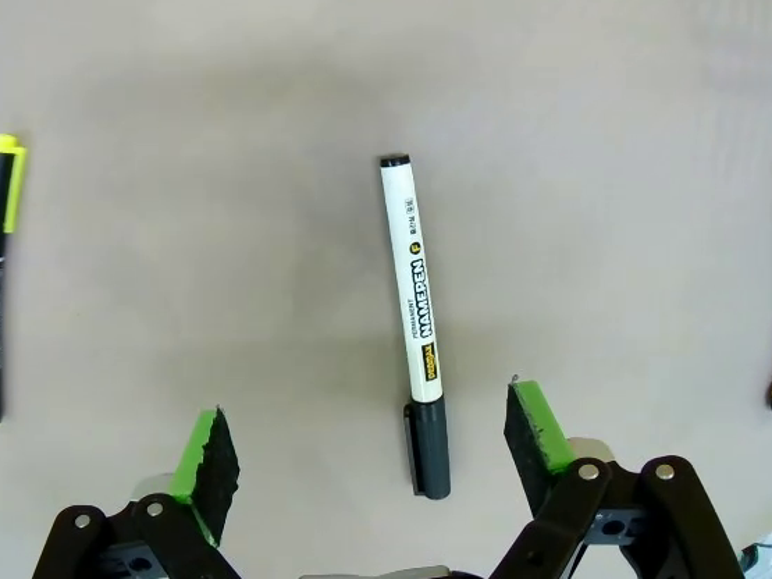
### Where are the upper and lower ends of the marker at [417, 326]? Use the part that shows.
[395, 154] and [434, 499]

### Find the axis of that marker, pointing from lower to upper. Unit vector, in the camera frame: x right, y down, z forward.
x=-0.13, y=-0.95, z=-0.30

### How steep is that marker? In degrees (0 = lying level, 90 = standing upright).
3 degrees

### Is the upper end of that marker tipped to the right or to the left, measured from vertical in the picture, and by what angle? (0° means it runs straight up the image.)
to the left by 6 degrees

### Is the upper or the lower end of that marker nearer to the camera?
the upper end

